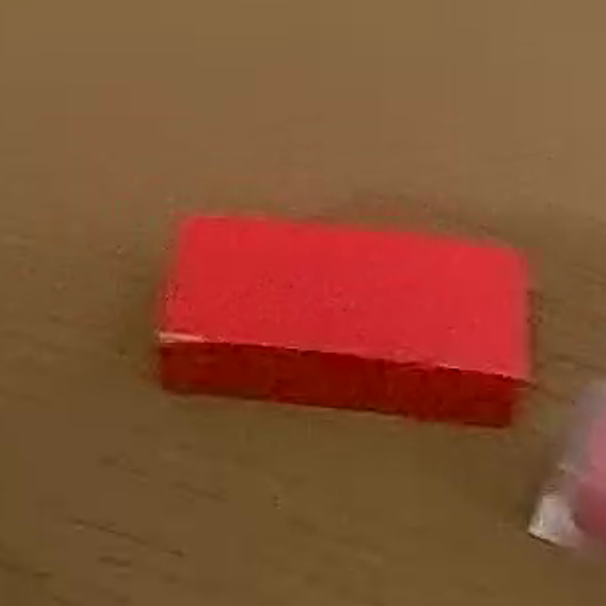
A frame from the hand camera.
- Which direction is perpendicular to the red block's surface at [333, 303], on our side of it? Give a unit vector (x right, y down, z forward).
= (0.04, -0.66, -0.75)
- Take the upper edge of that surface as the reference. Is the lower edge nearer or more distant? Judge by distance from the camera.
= nearer
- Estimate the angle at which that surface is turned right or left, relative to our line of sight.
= right by 5°
